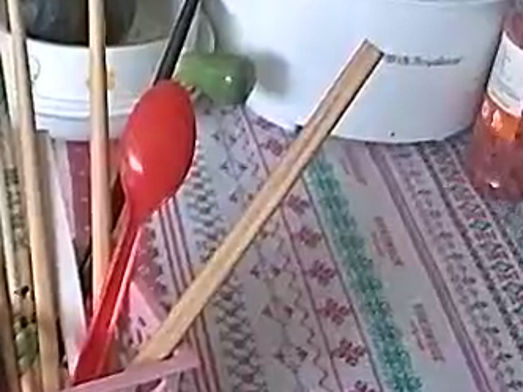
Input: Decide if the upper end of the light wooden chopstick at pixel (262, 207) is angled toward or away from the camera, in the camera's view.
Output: Toward the camera.
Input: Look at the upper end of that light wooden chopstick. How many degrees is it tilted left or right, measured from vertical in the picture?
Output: Right by 36°.
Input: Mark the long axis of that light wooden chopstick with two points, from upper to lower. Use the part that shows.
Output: (373, 44) and (144, 366)
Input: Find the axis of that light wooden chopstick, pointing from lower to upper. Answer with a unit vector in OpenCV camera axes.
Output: (0.57, -0.79, -0.21)
